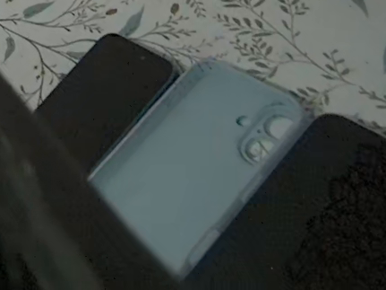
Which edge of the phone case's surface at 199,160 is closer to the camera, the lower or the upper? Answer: Lower.
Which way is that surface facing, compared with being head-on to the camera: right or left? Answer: Left.
